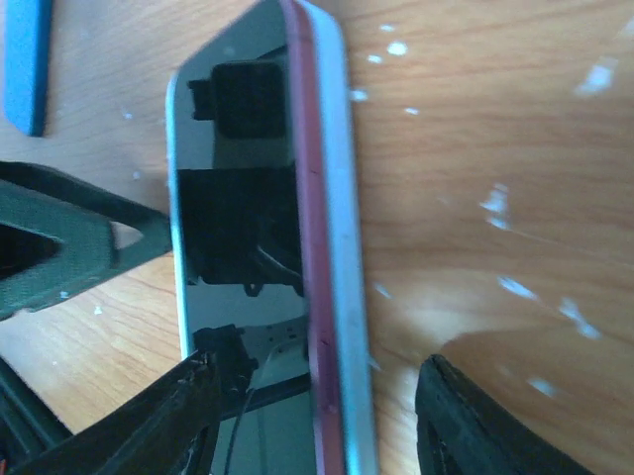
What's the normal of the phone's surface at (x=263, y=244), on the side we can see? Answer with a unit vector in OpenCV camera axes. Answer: [-0.66, 0.06, -0.75]
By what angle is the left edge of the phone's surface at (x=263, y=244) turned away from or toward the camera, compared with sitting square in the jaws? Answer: Away from the camera by 40°.
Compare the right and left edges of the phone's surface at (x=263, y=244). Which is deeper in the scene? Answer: The left edge.
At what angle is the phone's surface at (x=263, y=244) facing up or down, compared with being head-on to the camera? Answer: Down by 6°.
